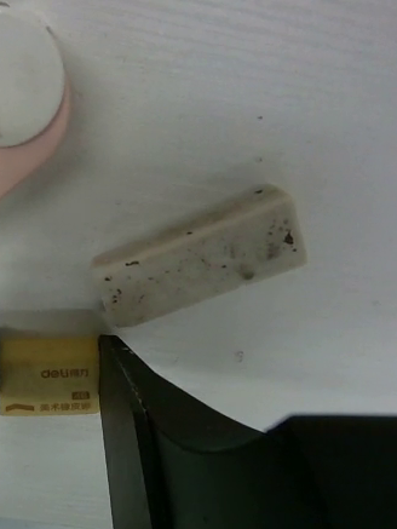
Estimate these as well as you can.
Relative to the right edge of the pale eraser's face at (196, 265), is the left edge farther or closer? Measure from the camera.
Closer.

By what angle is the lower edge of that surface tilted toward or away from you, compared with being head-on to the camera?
Away from me by 24 degrees.

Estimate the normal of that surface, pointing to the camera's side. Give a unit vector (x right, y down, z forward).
x=0.24, y=0.39, z=-0.89

